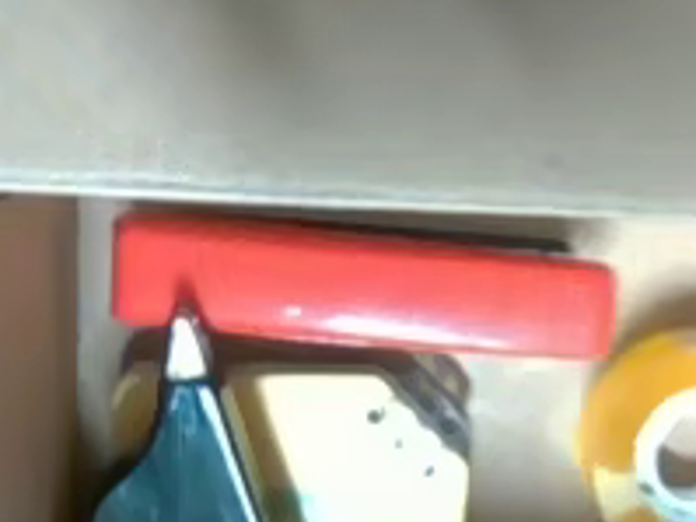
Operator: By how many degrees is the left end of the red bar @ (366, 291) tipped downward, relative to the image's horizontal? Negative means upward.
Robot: -7
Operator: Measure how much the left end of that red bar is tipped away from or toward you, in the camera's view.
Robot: away from me by 2 deg
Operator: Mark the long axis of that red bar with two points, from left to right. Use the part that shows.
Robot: (113, 261) and (615, 321)
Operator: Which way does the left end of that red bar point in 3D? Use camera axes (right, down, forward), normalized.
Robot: [-0.99, -0.12, 0.05]
